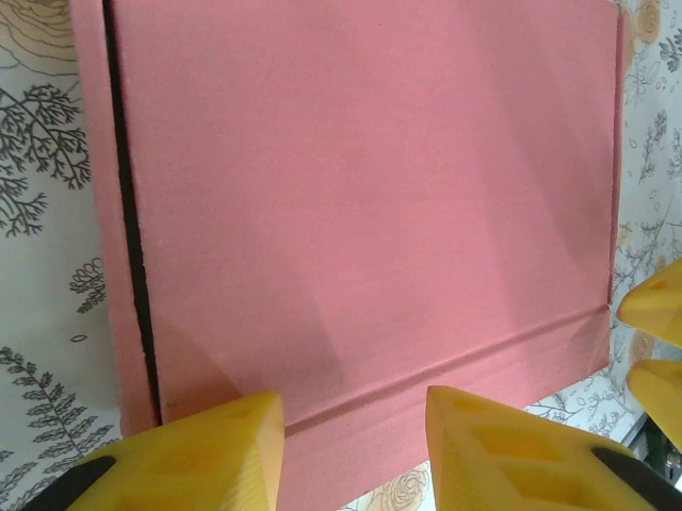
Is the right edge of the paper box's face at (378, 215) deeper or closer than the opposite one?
deeper
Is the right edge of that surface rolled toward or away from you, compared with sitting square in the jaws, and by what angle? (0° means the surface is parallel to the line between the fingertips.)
33° away from me
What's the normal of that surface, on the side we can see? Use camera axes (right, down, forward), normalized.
x=0.53, y=0.07, z=-0.84
